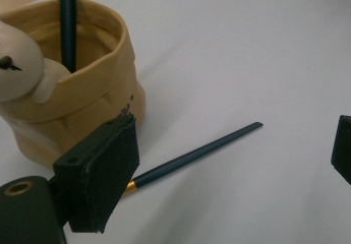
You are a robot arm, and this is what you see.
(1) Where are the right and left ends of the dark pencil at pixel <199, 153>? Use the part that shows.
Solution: <261, 122> and <132, 185>
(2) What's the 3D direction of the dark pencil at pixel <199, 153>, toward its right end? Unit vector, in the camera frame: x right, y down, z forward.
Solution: [0.90, -0.38, 0.23]
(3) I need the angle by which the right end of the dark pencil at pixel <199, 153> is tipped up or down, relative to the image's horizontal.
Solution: 26° up
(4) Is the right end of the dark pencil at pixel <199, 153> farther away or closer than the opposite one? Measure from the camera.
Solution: farther away
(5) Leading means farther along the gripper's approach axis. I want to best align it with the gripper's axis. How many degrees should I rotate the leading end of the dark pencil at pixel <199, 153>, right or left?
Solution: turn it 61° left
